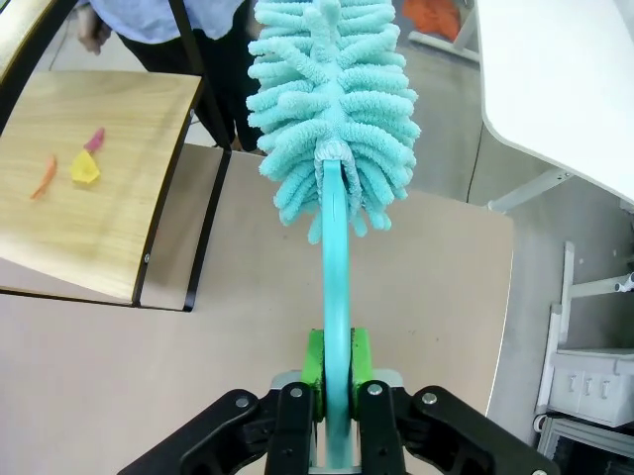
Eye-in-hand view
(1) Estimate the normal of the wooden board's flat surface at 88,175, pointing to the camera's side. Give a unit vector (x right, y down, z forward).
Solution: x=0.07, y=-0.21, z=-0.98
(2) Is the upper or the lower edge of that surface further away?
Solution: The upper edge
